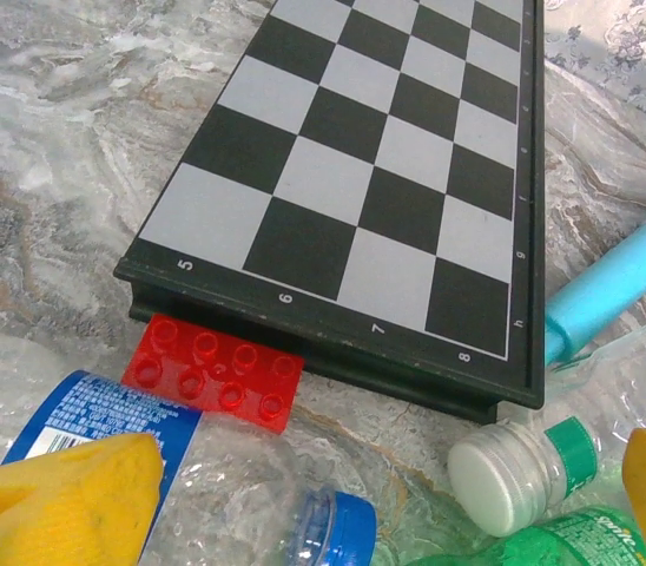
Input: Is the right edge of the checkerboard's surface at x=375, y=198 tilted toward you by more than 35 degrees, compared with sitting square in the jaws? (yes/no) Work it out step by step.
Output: Normal (right, down, forward): x=0.22, y=-0.45, z=-0.87
Line between the fingertips: x=0.99, y=0.00, z=-0.14
Result: no
